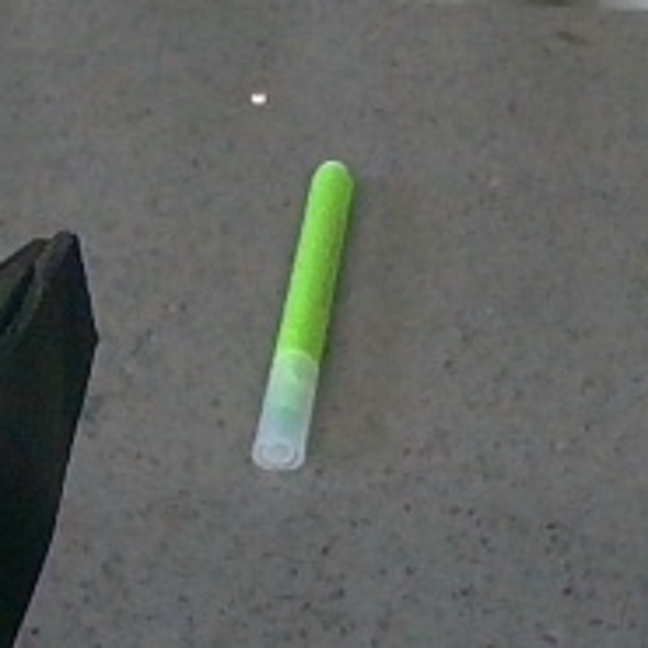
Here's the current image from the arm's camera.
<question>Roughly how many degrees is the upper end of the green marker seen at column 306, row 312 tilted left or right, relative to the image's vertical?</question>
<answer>right by 11°</answer>
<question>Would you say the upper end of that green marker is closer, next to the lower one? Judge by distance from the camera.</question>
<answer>no</answer>
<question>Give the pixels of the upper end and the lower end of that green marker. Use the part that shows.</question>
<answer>column 336, row 162 and column 275, row 470</answer>
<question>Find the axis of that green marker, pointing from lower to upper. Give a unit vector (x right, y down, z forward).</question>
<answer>(0.12, -0.72, 0.68)</answer>
